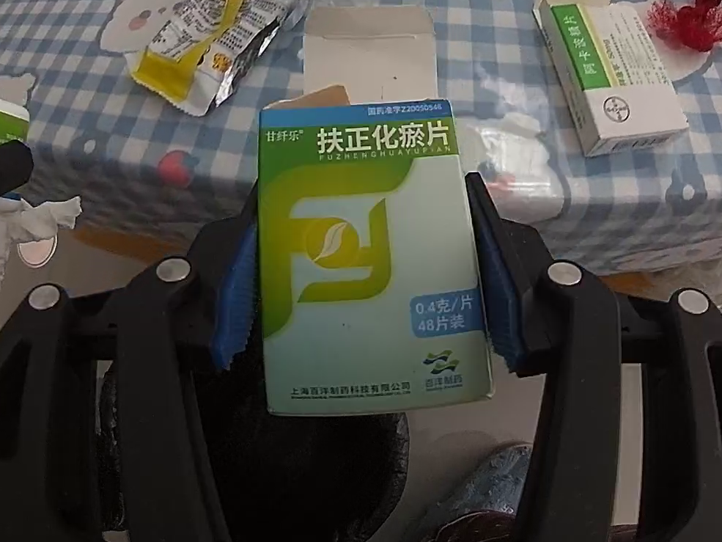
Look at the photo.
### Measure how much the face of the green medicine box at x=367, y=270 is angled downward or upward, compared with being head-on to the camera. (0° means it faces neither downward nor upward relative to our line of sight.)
7° upward

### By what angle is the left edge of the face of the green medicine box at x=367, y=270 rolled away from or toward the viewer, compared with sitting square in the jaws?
1° away from the viewer

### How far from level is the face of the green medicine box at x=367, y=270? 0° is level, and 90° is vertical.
7°

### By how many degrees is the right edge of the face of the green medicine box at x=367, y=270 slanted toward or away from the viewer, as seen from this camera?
2° toward the viewer

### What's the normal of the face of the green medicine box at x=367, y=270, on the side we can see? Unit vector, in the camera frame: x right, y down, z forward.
(-0.04, -0.12, -0.99)

